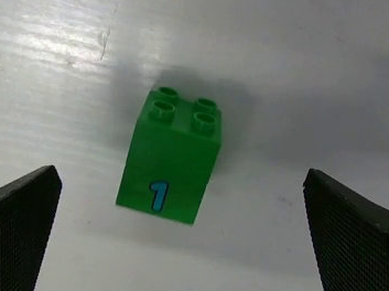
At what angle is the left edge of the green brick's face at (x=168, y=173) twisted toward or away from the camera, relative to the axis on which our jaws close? 2° away
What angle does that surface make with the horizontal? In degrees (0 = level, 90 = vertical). 1°
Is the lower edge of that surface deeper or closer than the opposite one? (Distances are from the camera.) deeper
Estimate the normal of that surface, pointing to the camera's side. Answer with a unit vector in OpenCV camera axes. x=-0.06, y=0.43, z=-0.90
